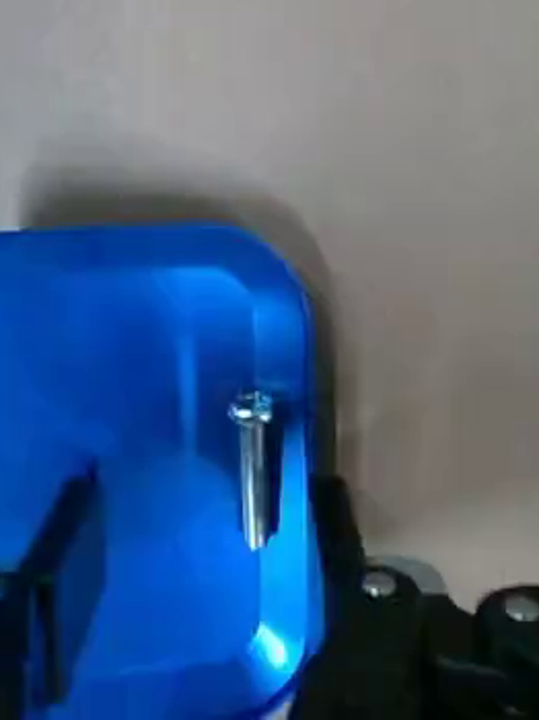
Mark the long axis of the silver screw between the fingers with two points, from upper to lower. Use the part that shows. 249,392 and 257,550
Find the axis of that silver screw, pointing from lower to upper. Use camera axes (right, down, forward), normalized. x=-0.04, y=-0.94, z=-0.33
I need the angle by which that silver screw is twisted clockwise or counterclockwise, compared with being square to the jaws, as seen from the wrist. CCW by 2 degrees
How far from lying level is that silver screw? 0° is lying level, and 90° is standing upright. 1 degree
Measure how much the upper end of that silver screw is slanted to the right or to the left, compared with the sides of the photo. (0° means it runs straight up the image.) left by 3 degrees
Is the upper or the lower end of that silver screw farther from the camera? lower
